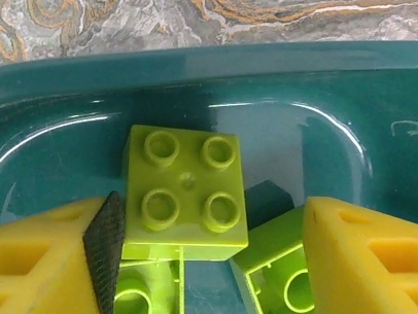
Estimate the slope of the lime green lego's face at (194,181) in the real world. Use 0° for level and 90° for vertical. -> 23 degrees
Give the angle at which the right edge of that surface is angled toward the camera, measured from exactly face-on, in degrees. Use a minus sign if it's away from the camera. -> -12
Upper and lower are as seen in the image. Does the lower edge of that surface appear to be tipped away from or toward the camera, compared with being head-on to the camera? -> Toward
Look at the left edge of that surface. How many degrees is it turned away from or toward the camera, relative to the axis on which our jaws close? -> 14 degrees toward
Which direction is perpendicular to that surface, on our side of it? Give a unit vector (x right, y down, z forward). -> (0.24, -0.19, -0.95)
